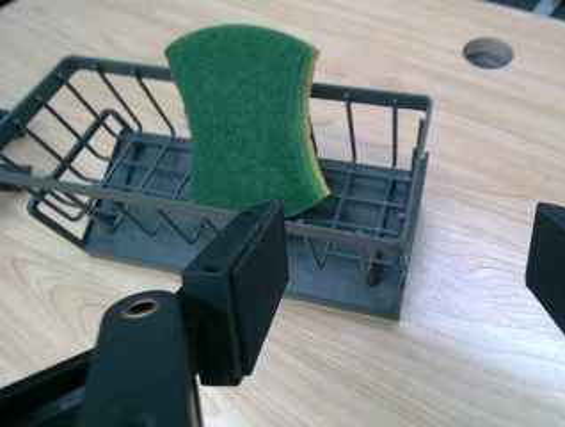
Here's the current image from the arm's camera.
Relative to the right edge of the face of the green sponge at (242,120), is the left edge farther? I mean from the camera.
Yes
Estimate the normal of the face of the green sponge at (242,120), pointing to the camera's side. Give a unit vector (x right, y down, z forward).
x=-0.38, y=0.25, z=-0.89
